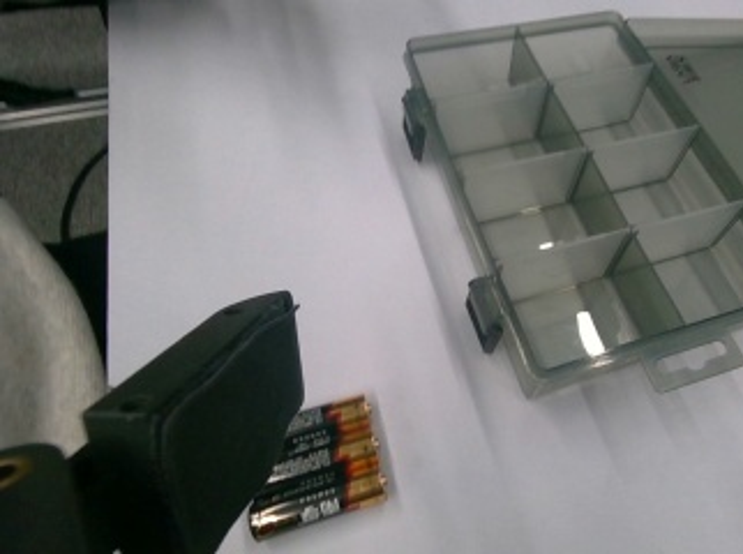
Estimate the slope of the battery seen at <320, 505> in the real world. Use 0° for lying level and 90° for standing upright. 0 deg
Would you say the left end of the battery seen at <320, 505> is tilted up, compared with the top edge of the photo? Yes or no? no
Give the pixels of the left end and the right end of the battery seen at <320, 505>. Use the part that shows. <249, 526> and <385, 486>
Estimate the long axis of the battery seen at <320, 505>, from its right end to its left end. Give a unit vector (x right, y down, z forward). (-0.98, 0.22, 0.02)
